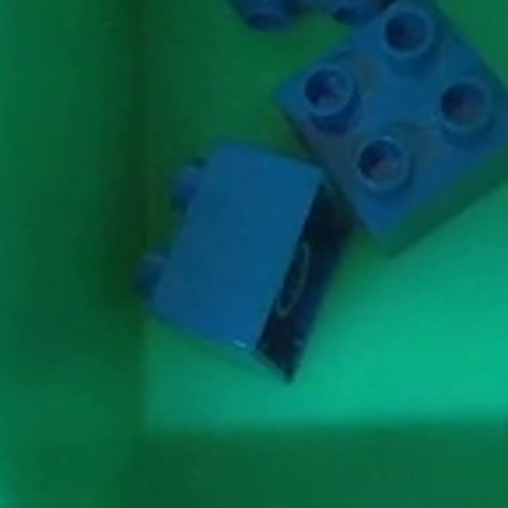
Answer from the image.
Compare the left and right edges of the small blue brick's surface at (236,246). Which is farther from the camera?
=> Left.
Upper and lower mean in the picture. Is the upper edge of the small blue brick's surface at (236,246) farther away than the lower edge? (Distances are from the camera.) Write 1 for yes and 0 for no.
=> 1
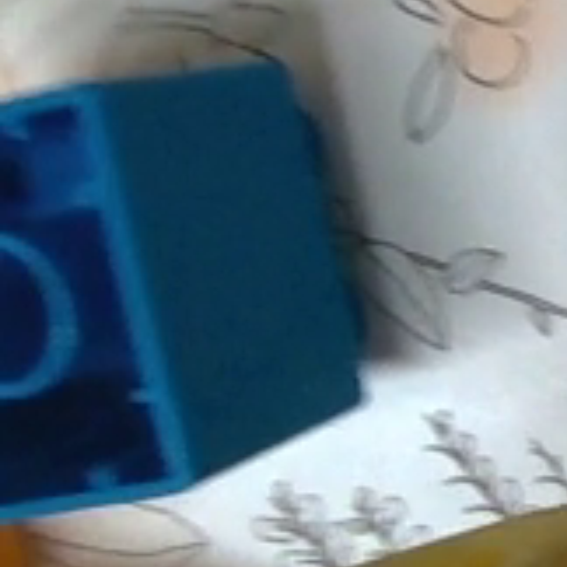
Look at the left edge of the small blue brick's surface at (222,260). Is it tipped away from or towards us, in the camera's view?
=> Towards.
